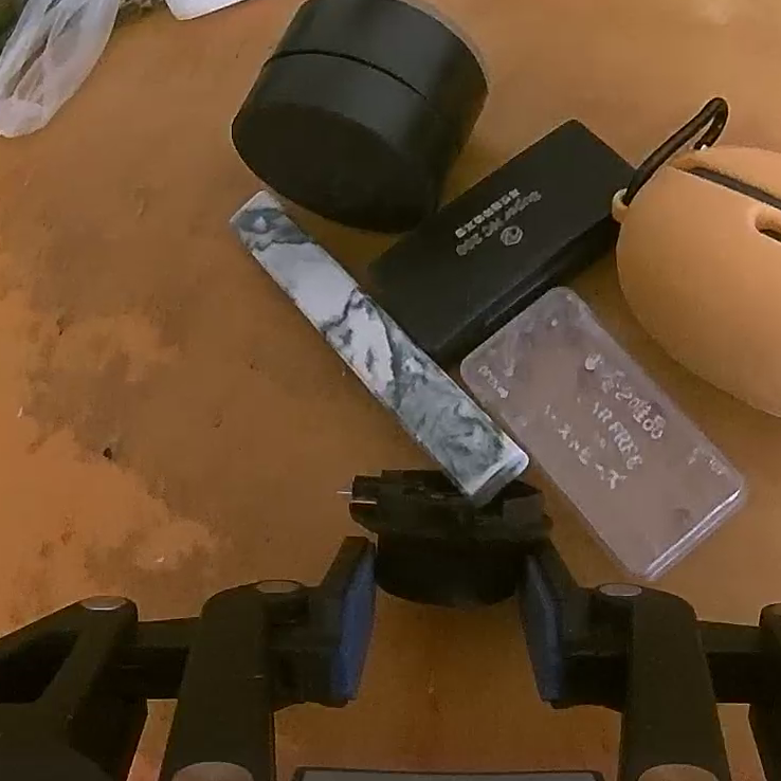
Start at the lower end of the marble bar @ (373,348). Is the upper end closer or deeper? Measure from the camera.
deeper
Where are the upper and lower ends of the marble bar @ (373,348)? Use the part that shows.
(244,204) and (503,490)
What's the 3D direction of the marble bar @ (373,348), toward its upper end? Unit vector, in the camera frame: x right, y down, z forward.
[-0.56, -0.63, 0.53]
